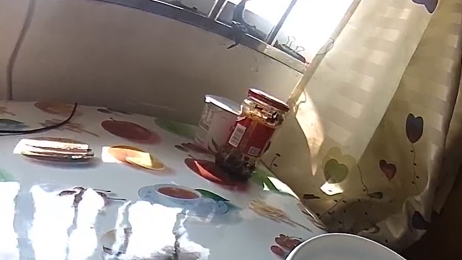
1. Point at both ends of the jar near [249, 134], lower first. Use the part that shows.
[229, 174] and [270, 95]
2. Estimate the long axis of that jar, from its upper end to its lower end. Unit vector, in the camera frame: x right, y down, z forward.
(-0.41, 0.89, 0.21)
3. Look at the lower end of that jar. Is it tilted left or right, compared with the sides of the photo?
Left.
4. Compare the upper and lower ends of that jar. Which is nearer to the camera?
The upper end.
